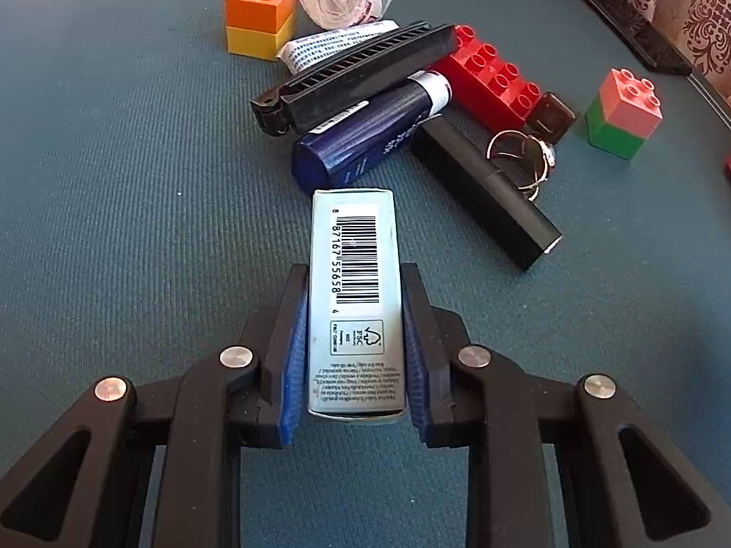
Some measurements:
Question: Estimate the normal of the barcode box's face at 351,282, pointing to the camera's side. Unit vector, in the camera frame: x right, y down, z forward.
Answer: (0.01, -0.40, -0.92)

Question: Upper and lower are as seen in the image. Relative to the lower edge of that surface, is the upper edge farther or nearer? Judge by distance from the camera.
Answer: Farther.

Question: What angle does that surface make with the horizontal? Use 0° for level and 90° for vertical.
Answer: 7°.

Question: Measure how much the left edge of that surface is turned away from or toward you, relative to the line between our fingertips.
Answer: Away from me by 2°.

